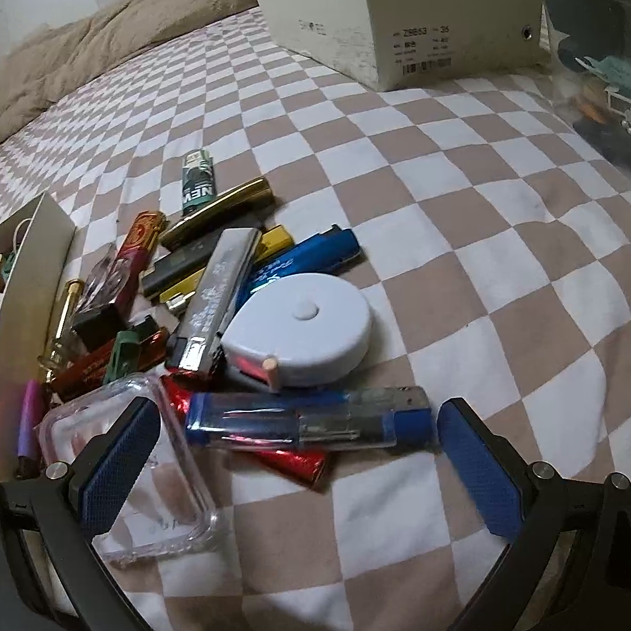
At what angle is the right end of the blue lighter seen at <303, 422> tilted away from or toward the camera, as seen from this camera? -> Toward the camera by 7 degrees
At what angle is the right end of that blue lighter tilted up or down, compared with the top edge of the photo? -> Up by 1 degree
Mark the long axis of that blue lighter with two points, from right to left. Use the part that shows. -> <434, 412> and <172, 419>
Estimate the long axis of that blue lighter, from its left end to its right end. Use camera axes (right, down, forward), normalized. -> (1.00, -0.06, -0.05)
